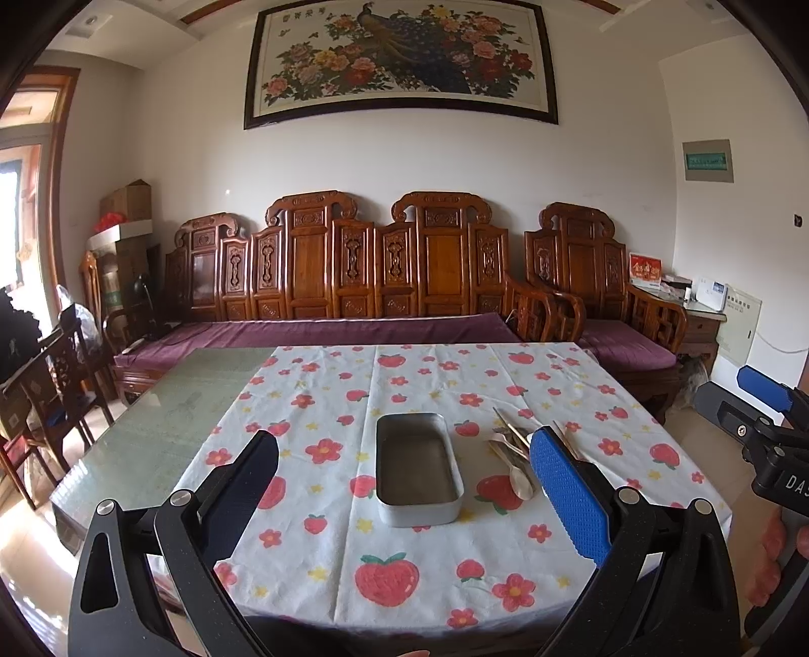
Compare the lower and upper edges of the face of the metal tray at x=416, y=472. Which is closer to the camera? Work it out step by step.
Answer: Normal (right, down, forward): [0.00, -0.93, -0.36]
Result: the lower edge
